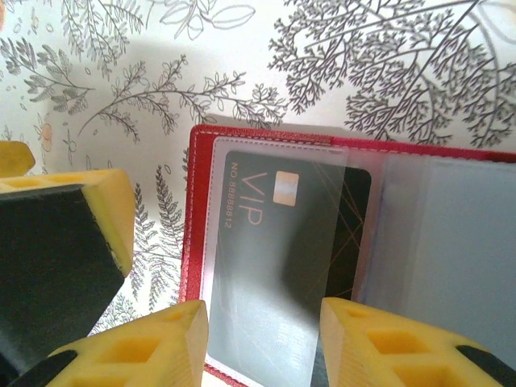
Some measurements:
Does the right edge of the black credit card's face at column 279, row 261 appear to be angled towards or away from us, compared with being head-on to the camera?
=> Towards us
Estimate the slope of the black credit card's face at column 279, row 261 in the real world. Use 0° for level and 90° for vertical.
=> 1°
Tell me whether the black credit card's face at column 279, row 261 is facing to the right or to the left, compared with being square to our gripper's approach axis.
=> To the left
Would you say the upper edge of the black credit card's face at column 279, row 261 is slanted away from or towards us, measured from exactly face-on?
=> Towards us
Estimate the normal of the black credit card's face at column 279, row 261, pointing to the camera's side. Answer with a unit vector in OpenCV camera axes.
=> [-0.49, 0.09, -0.87]
